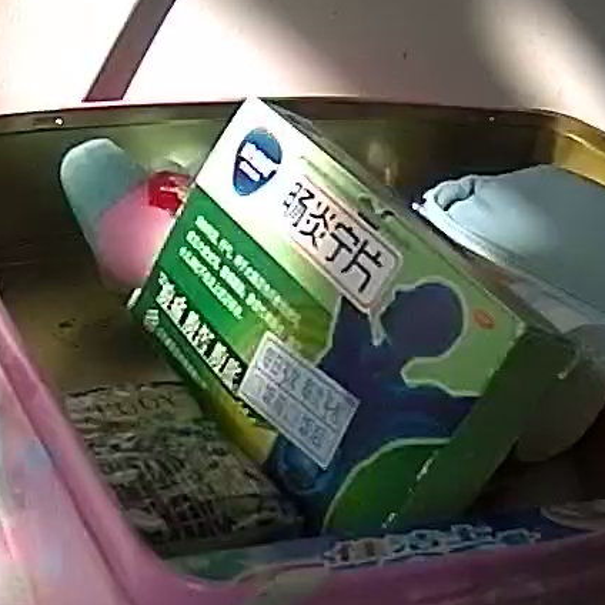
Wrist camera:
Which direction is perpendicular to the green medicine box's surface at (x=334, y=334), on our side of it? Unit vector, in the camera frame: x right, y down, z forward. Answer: (-0.68, -0.17, -0.71)
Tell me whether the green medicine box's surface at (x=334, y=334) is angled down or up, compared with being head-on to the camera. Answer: up
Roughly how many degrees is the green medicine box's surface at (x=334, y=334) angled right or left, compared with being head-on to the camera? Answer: 42 degrees left
